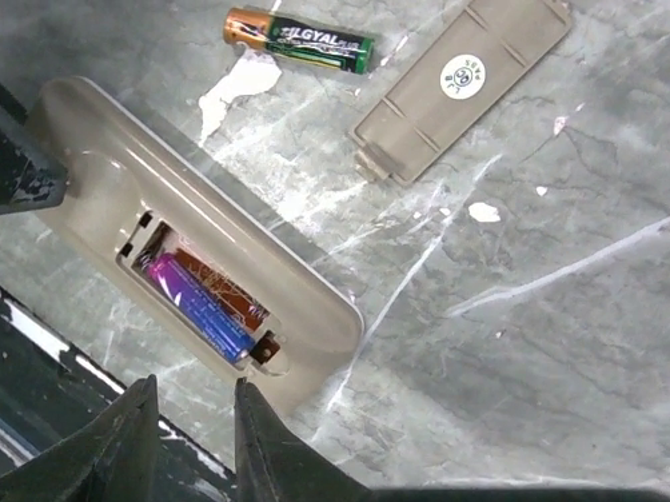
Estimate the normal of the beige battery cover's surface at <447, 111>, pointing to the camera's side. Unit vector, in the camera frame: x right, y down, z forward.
x=-0.14, y=0.22, z=-0.97
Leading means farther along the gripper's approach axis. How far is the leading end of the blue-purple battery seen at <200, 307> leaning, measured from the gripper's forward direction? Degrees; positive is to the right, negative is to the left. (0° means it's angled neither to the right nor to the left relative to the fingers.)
-43
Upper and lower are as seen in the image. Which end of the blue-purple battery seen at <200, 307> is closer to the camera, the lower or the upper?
The lower end.
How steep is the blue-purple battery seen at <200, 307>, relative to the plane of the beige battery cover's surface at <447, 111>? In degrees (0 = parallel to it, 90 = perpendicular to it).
15°.
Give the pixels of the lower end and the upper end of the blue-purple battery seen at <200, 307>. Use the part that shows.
<245, 356> and <155, 258>
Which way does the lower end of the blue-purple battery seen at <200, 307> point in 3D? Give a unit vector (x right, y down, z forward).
x=0.70, y=0.68, z=-0.20
